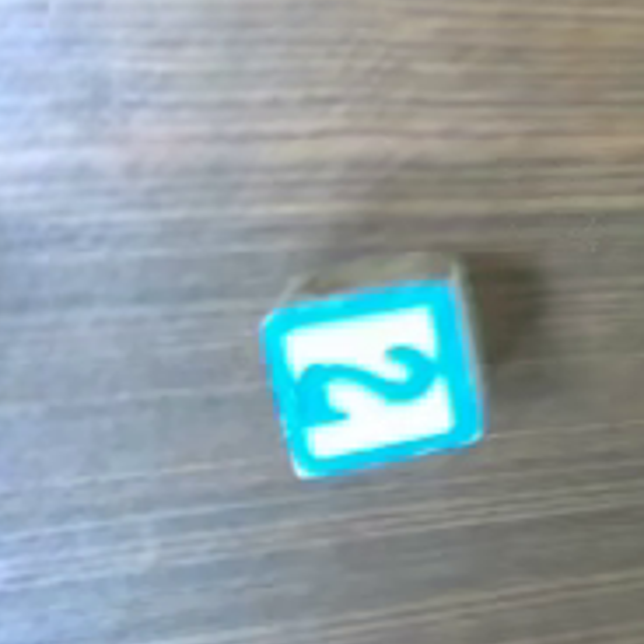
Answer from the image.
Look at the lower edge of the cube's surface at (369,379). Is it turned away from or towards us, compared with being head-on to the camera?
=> Away
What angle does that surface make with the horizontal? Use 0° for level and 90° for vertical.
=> 2°
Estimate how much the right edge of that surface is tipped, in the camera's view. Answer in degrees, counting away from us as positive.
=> -5
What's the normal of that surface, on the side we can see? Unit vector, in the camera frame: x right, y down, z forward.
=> (-0.13, 0.30, -0.95)
